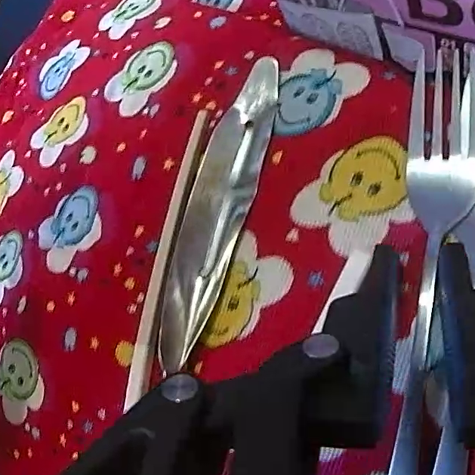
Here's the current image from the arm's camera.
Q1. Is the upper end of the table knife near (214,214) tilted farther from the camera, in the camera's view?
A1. Yes.

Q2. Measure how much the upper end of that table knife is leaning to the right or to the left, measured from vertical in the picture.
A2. 19 deg to the right.

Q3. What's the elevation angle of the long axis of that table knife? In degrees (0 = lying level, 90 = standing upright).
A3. 0 deg.

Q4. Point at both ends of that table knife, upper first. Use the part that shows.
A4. (274,58) and (168,374)

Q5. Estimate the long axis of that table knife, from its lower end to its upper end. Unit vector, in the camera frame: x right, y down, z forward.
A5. (0.31, -0.94, 0.15)

